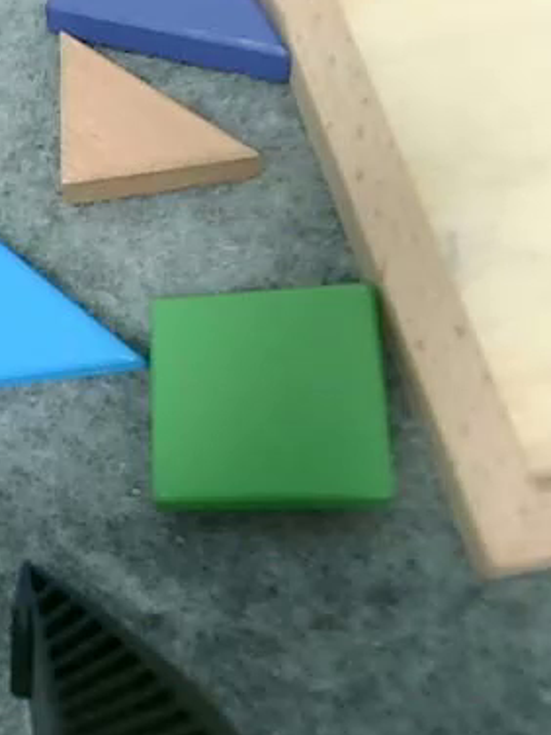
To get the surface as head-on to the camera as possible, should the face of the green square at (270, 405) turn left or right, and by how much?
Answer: turn it 4° left
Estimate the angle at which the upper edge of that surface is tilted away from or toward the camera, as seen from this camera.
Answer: 17° away from the camera
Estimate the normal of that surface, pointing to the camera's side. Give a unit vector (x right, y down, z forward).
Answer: (0.07, -0.32, -0.94)
